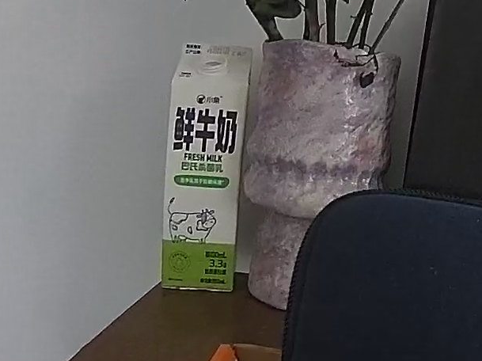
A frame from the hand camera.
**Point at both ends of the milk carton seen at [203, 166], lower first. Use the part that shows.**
[197, 289] and [215, 44]

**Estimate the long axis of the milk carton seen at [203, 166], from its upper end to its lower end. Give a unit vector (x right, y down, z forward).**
[-0.07, 0.99, 0.15]

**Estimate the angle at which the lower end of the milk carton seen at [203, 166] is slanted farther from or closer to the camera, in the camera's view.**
8° farther

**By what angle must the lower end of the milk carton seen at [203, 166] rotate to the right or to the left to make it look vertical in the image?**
turn it 4° right

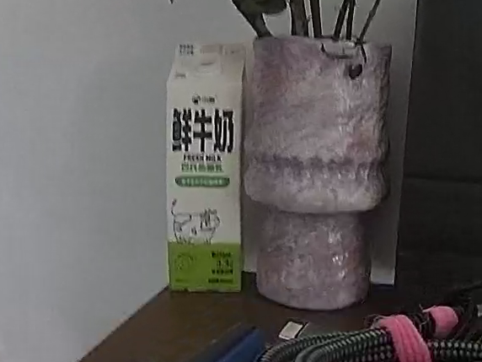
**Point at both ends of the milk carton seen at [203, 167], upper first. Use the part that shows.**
[206, 44] and [206, 291]

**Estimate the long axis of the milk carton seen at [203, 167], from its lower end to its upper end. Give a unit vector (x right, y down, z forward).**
[0.00, -0.99, -0.16]

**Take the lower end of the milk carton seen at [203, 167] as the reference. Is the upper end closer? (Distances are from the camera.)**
yes

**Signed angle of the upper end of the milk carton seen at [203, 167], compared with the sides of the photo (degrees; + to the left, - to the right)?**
0

